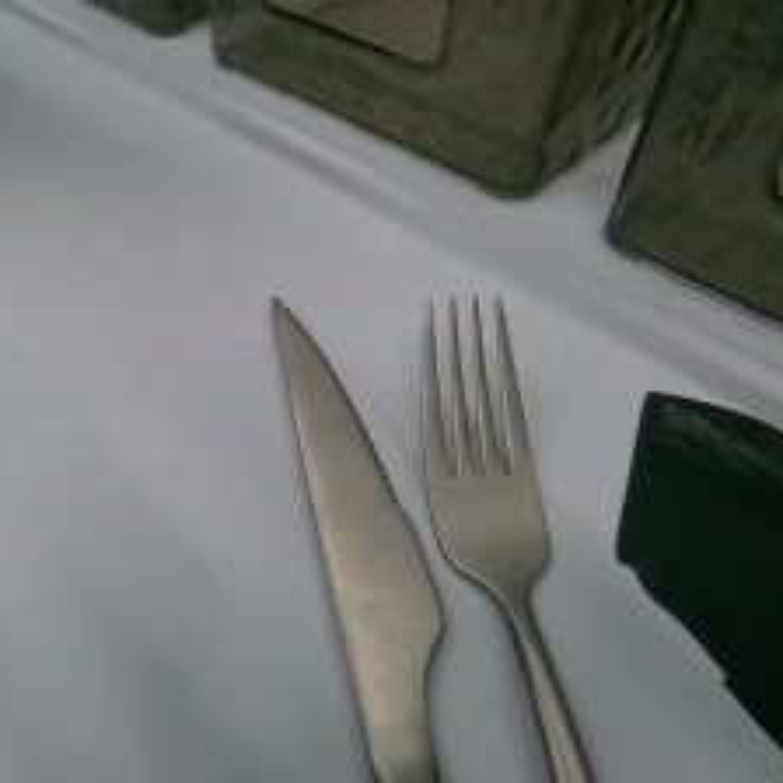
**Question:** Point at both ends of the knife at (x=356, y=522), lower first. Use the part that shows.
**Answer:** (x=429, y=782) and (x=292, y=297)

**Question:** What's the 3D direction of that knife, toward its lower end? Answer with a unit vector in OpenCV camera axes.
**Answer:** (0.27, 0.75, -0.61)

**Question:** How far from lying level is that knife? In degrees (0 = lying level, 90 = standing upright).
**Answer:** 1 degree.

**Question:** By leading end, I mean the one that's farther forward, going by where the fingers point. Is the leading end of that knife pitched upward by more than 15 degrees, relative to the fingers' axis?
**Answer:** Yes.

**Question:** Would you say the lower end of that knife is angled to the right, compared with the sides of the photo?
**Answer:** Yes.

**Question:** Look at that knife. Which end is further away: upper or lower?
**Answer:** Upper.

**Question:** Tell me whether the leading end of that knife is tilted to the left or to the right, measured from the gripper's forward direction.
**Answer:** Left.

